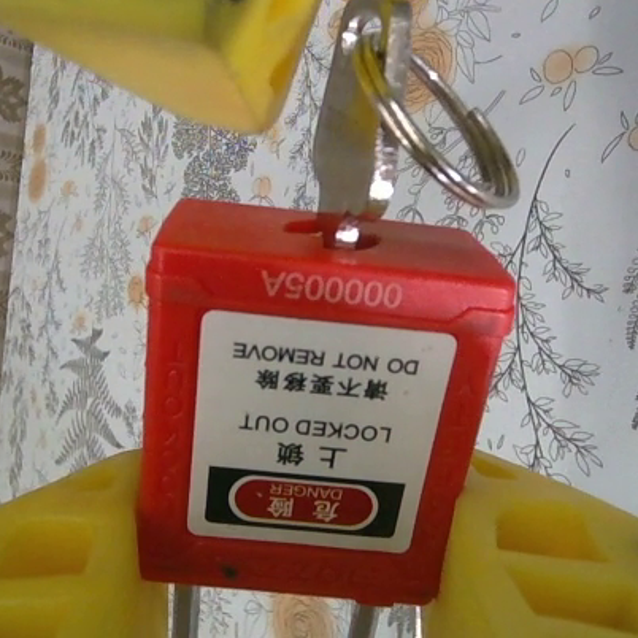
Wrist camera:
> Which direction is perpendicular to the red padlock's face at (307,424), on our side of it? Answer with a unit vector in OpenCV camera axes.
[0.05, 0.42, -0.91]
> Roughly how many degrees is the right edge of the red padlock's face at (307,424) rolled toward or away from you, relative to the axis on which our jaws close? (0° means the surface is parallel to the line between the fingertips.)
0 deg
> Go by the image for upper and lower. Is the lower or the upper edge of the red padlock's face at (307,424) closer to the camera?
Upper
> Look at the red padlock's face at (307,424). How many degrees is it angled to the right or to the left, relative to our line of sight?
Right by 2 deg
